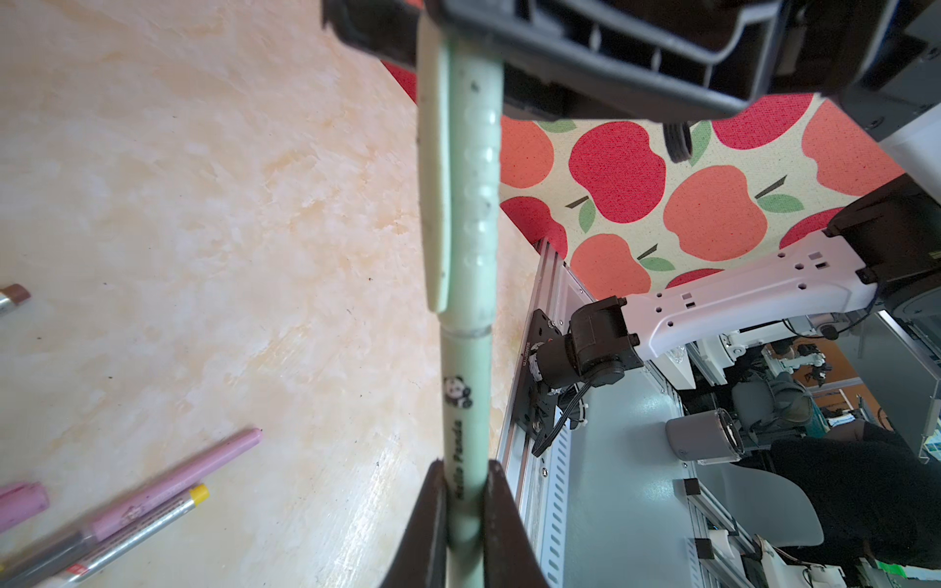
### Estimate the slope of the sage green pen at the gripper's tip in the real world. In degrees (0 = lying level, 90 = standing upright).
35 deg

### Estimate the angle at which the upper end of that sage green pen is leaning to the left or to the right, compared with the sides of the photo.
to the left by 1 deg

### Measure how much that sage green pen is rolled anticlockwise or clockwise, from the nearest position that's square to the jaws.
anticlockwise by 1 deg

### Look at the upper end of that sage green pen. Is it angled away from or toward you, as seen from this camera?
toward me

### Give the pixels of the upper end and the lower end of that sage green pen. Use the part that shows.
[456, 12] and [469, 587]

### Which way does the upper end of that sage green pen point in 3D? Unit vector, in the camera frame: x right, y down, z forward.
(-0.02, -0.95, -0.30)

